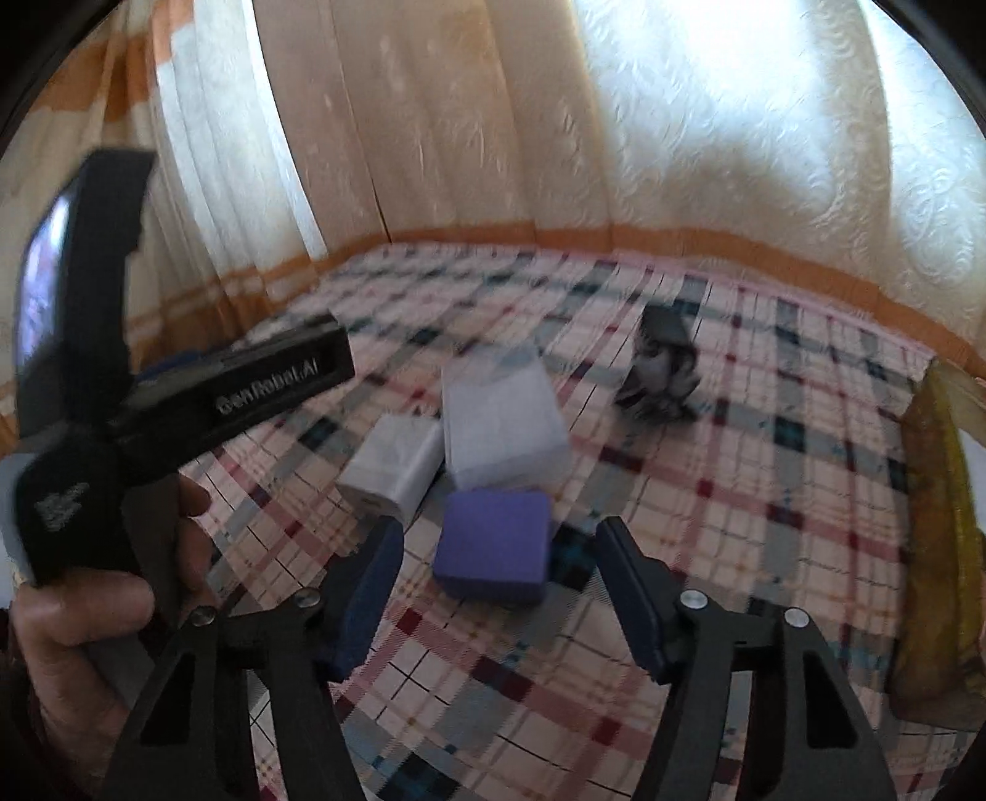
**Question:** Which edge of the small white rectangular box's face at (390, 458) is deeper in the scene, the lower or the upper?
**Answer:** the upper edge

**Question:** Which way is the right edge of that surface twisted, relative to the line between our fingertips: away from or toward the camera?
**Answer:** toward the camera

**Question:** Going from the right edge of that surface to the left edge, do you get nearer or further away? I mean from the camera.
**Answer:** further away

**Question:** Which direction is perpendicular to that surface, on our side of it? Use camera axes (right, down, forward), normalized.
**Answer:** (-0.16, -0.76, -0.64)

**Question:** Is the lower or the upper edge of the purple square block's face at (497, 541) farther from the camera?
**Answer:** the upper edge

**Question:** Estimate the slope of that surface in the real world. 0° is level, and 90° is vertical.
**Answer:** 0 degrees

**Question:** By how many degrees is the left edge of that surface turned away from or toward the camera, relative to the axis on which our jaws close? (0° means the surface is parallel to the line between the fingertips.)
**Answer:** away from the camera by 9 degrees

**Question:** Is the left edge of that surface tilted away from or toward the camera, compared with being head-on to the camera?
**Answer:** away from the camera

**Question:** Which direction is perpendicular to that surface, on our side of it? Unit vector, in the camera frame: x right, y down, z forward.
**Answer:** (-0.17, -0.74, -0.65)

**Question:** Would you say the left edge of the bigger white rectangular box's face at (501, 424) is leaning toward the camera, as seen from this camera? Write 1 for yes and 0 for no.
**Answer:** 0

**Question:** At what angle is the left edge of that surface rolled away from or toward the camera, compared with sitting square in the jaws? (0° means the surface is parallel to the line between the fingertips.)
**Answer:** away from the camera by 15 degrees

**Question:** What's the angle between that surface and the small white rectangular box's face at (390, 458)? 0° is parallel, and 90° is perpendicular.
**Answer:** 7 degrees

